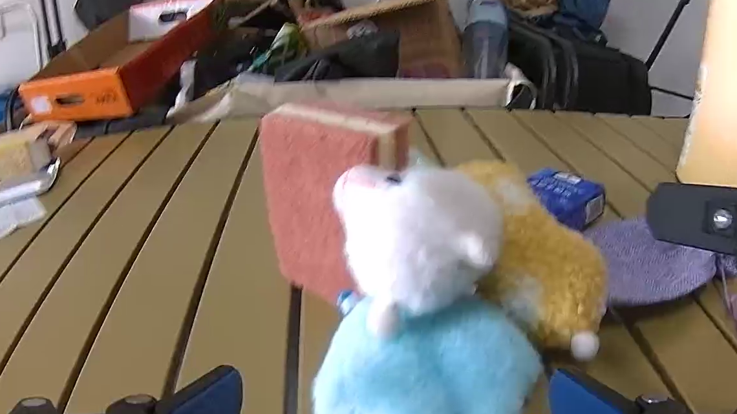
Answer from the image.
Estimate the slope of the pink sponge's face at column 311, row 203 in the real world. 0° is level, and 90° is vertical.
89°
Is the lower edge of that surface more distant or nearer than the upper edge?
more distant
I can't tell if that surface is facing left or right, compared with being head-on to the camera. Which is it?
left
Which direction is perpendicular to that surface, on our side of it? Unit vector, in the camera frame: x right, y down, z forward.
(-0.59, 0.37, -0.72)
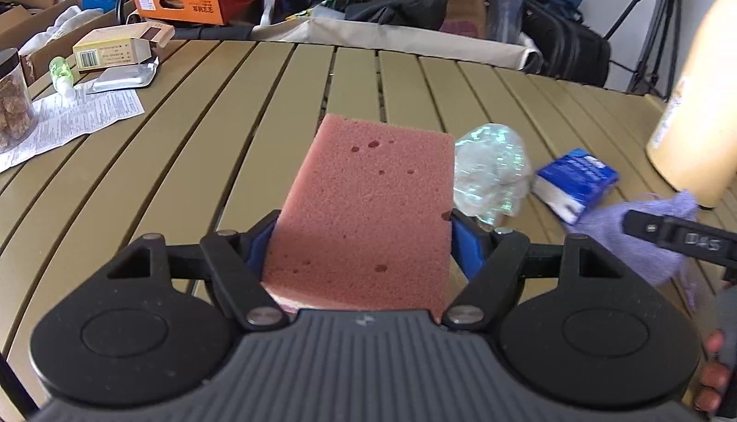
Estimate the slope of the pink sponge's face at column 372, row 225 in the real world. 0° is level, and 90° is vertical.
9°
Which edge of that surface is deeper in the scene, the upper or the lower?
the upper edge
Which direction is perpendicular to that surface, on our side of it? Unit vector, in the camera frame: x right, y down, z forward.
(0.04, -0.56, -0.83)
